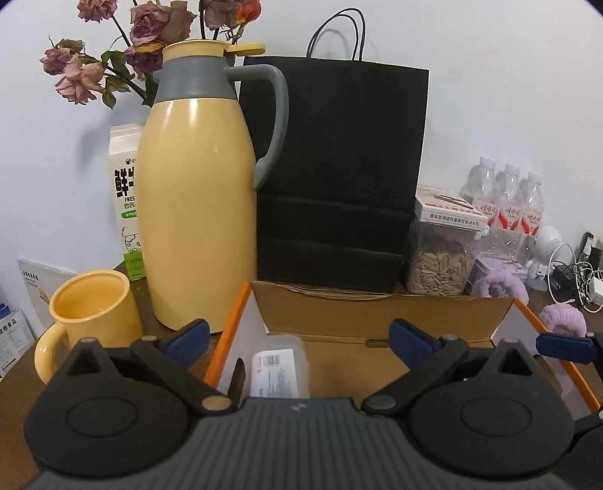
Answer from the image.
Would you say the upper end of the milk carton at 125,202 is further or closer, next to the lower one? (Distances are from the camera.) closer
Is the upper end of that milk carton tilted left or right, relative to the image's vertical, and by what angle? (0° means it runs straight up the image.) 6 degrees left
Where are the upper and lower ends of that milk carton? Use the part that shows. 121,124 and 137,279
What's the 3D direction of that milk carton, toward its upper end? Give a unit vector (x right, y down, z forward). x=0.06, y=-0.93, z=-0.37
